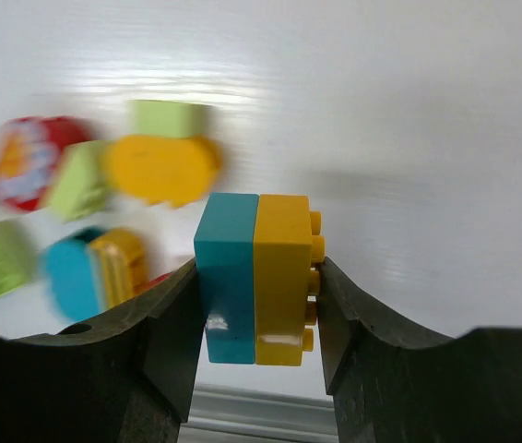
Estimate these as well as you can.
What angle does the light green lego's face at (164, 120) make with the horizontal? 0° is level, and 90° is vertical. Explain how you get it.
Normal (right, down, forward): [-0.13, 0.25, -0.96]
Up: [-0.13, 0.28, -0.95]
Result: 2 deg
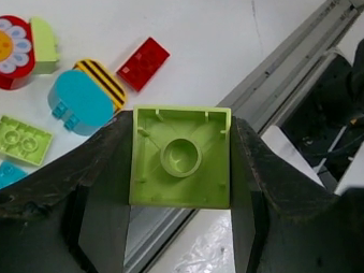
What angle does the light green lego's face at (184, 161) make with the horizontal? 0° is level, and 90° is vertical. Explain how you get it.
Normal (right, down, forward): [0.01, -0.14, -0.99]
Up: [0.47, -0.27, -0.84]
Result: 29 deg
